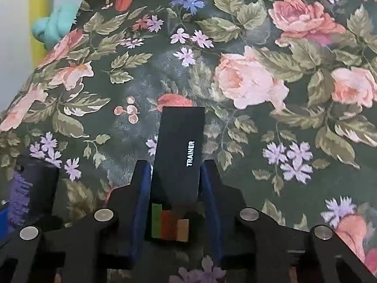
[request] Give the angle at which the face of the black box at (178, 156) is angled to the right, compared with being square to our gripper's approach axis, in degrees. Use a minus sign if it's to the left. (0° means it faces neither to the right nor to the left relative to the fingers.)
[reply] -12
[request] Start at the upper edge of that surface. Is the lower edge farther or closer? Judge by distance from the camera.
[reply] Closer.
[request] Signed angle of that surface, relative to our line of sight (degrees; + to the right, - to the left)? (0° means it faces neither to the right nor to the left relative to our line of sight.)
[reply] -8
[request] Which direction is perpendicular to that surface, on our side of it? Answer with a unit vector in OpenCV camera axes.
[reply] (-0.09, -0.33, -0.94)
